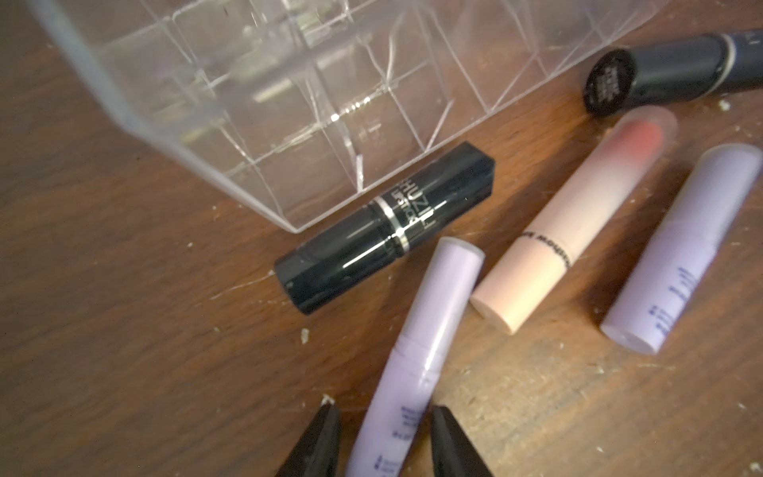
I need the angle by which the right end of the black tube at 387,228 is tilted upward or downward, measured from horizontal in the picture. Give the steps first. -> Ends: right 493,160; left 287,293
Result: 33° up
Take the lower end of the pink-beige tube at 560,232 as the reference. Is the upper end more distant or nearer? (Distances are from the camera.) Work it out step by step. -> Ends: upper 663,108; lower 487,320
Axis, lower to upper (right, down, forward): (0.69, -0.70, 0.16)
Result: more distant
